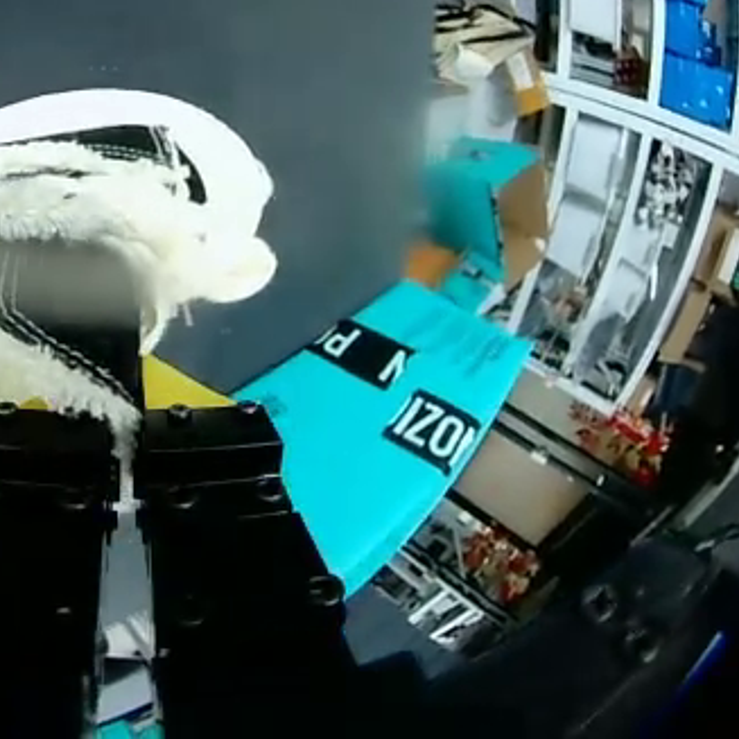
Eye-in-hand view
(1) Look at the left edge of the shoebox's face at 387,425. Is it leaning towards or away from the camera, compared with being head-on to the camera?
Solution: towards
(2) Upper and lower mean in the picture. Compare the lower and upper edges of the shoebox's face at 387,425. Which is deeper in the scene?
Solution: upper
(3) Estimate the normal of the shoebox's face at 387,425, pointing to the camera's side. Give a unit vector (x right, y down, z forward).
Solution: (0.19, -0.71, -0.68)
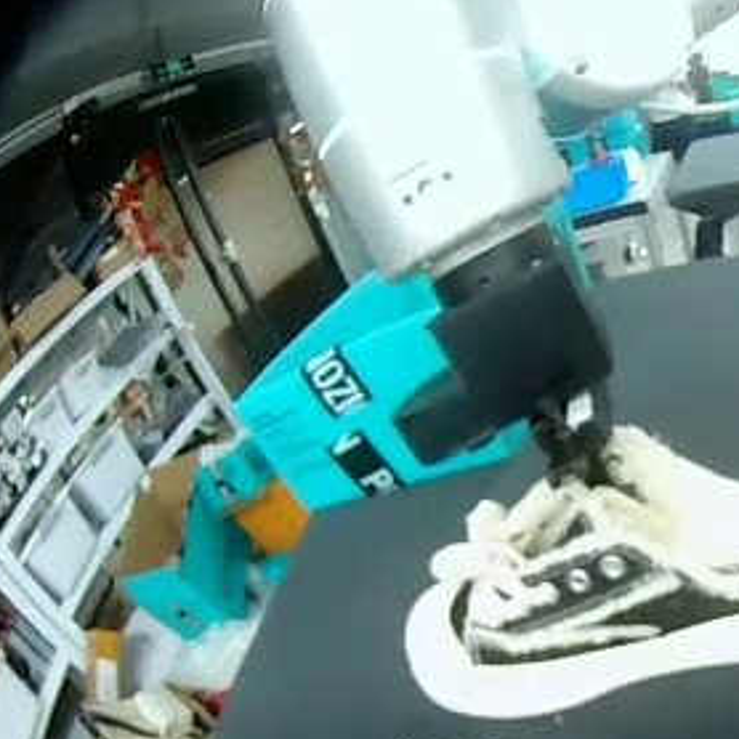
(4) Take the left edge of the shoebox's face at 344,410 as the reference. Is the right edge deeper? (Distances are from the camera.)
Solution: no
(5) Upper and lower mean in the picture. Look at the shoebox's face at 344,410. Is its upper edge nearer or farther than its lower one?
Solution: nearer
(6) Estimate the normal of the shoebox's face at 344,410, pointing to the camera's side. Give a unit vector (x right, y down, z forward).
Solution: (-0.43, 0.50, -0.75)
